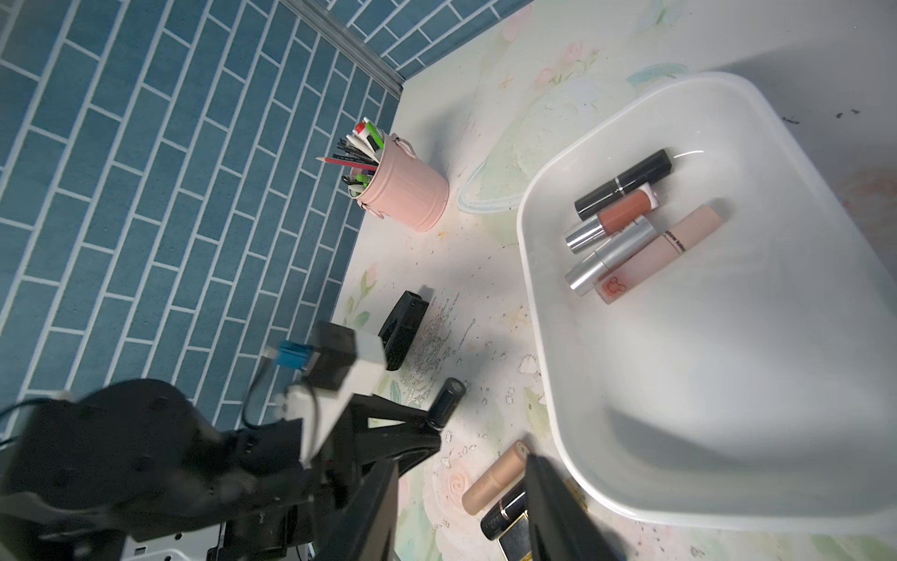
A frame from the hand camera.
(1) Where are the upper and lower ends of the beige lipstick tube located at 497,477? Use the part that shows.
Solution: 527,447 and 465,509
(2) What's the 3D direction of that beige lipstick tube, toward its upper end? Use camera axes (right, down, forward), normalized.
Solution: (0.57, -0.76, -0.30)
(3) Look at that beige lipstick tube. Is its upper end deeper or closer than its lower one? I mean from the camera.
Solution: closer
